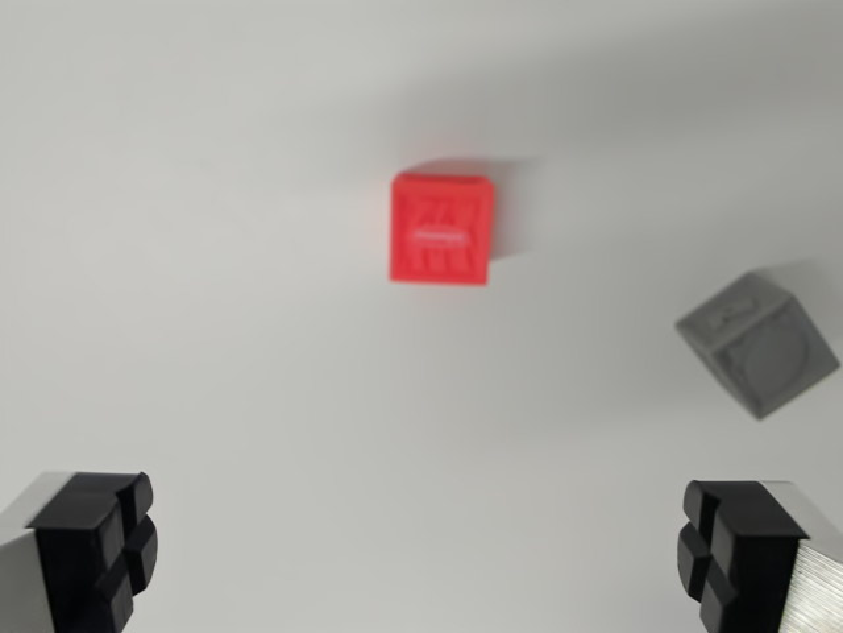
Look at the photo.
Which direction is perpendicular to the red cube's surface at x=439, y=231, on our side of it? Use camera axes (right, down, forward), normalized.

x=-0.01, y=0.25, z=-0.97

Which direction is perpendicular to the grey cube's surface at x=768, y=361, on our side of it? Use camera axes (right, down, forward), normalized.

x=-0.02, y=0.28, z=-0.96

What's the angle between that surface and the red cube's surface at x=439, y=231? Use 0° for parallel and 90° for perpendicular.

2 deg

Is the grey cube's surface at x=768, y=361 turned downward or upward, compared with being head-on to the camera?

Down

